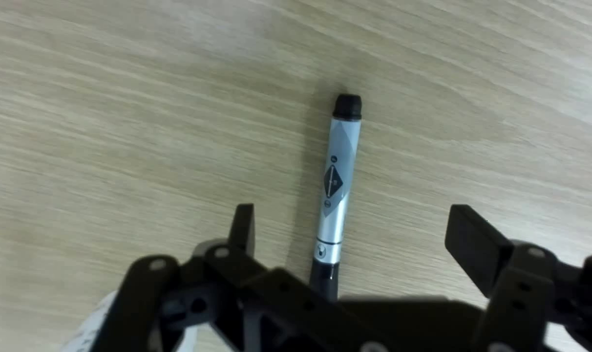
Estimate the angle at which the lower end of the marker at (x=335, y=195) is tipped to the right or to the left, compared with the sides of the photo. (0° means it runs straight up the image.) 8 degrees to the left.
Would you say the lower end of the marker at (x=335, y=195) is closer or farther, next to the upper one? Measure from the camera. Farther.
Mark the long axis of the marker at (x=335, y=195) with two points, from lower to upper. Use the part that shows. (x=321, y=298) and (x=349, y=94)
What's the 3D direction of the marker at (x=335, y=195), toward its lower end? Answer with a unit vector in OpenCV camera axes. (-0.09, 0.95, 0.31)
